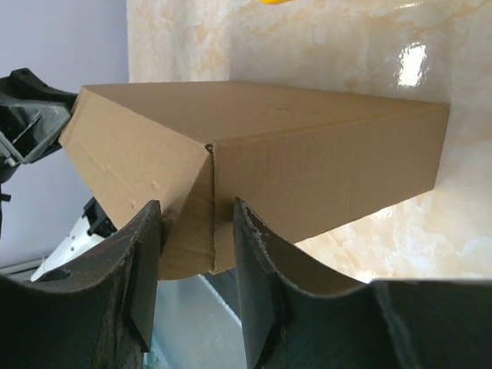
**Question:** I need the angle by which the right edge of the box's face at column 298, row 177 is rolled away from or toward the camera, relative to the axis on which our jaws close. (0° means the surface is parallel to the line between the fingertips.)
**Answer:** away from the camera by 30 degrees

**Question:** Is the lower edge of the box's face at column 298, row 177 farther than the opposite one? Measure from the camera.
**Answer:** yes

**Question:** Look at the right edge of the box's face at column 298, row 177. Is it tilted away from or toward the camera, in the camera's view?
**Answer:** away from the camera

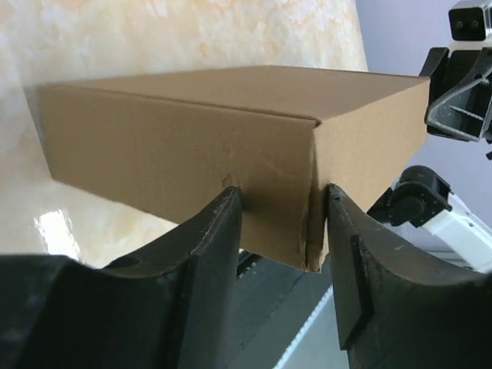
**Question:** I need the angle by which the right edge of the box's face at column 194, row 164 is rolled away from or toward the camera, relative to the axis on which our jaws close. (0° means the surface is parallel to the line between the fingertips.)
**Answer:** toward the camera by 30 degrees

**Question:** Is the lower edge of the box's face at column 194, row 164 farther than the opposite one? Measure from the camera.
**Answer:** yes

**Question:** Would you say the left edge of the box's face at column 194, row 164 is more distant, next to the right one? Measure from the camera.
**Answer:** yes

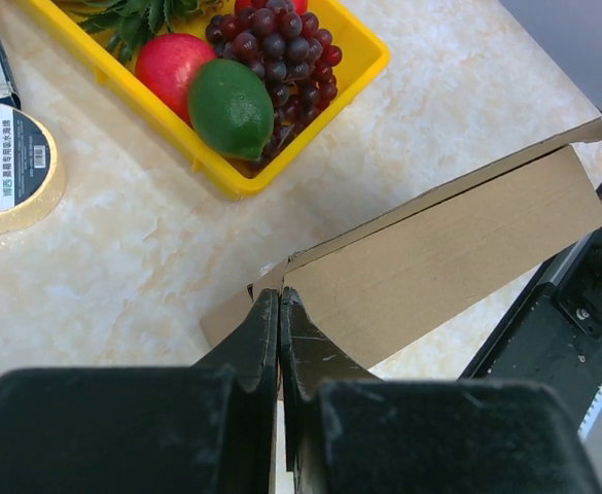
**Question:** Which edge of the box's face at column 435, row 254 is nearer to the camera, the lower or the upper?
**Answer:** the lower edge

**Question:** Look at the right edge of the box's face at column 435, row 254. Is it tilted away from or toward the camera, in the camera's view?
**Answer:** away from the camera

